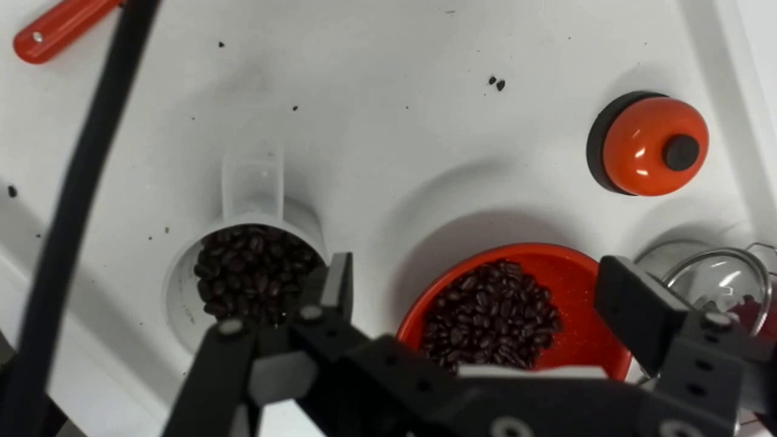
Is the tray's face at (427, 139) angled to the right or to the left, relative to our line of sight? to the right
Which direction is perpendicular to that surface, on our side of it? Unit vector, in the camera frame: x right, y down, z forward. x=0.15, y=0.29, z=-0.95
